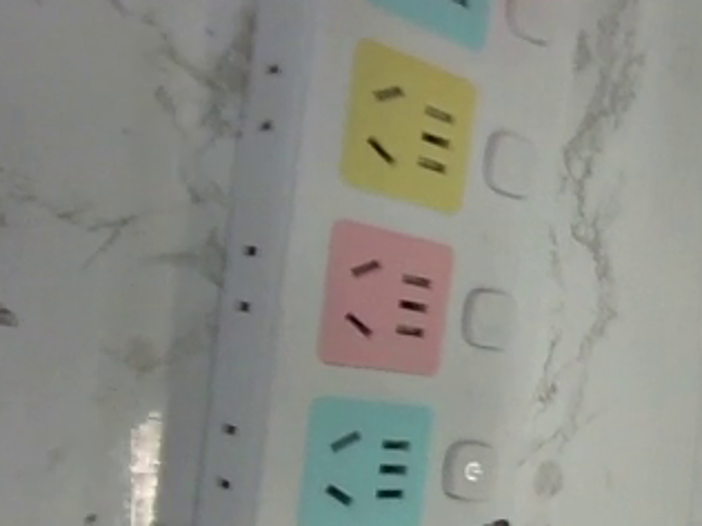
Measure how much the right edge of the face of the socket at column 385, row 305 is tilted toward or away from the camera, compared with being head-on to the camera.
Away by 30 deg

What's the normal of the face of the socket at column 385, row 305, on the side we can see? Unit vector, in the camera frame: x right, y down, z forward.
x=0.47, y=0.00, z=-0.88

